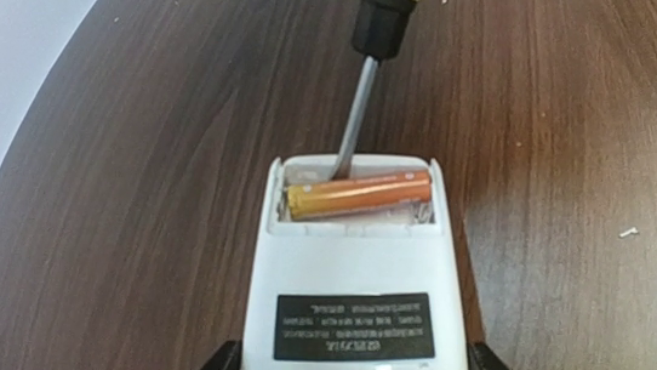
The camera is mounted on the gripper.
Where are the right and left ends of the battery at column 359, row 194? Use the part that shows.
column 431, row 184 and column 287, row 203
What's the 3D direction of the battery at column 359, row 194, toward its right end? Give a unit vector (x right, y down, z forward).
[0.99, -0.13, -0.01]
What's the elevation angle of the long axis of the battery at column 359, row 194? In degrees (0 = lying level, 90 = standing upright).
23 deg
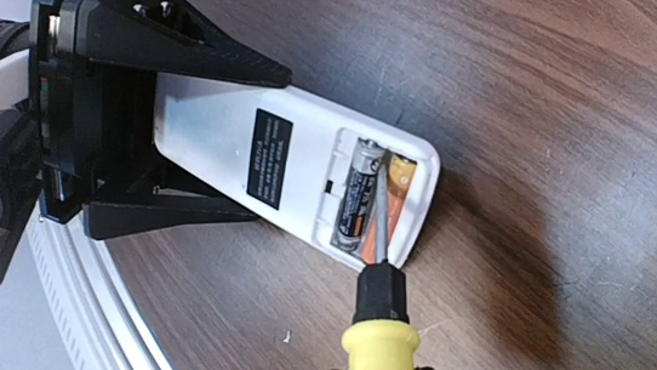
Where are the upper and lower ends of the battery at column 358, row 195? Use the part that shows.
column 372, row 140 and column 344, row 250
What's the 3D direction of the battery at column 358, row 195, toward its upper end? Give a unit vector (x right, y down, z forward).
[0.19, -0.88, -0.44]
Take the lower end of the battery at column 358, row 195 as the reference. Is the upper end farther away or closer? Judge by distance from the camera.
closer
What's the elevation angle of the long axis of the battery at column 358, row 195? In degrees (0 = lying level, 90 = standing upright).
22 deg
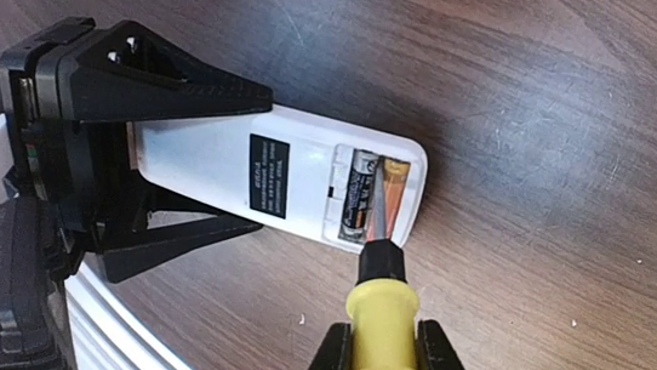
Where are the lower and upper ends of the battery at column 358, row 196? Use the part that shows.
column 351, row 240 and column 365, row 151
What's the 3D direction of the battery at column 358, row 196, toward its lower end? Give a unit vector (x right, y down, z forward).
[-0.10, 0.86, 0.49]
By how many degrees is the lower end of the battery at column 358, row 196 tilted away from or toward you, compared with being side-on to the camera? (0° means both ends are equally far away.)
away from me by 31 deg
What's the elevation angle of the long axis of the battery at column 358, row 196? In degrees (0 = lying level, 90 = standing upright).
20 deg
